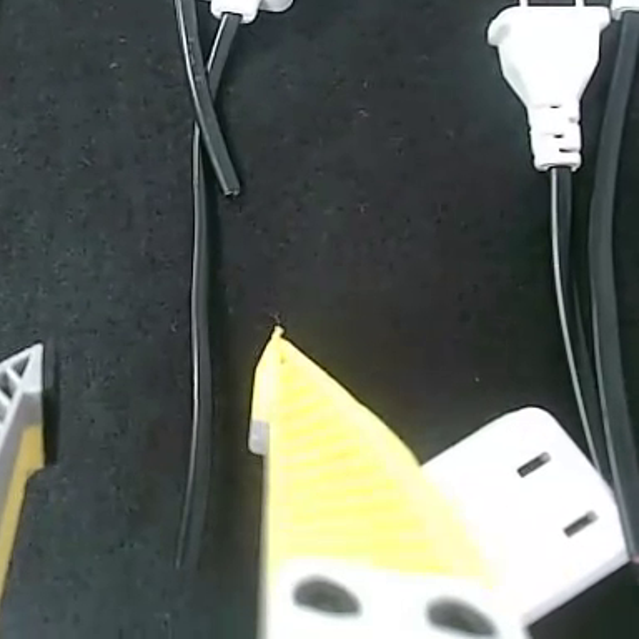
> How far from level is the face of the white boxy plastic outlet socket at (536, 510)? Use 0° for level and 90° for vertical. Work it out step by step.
Normal (right, down, forward): [0.11, -0.28, -0.95]
Up: [0.15, -0.22, -0.97]
Result: 4°
